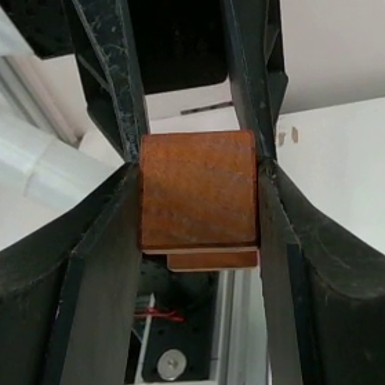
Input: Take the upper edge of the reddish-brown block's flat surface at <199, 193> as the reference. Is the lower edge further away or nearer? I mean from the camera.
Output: Nearer.
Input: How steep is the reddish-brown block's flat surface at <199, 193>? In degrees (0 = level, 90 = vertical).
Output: 33°.
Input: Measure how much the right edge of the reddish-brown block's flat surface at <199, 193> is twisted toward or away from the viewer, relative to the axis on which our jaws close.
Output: 2° toward the viewer.
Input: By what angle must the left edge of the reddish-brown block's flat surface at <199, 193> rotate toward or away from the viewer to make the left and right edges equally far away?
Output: Turn it 5° toward the viewer.
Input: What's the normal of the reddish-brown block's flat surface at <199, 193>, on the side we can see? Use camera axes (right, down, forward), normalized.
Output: x=-0.10, y=-0.19, z=-0.98
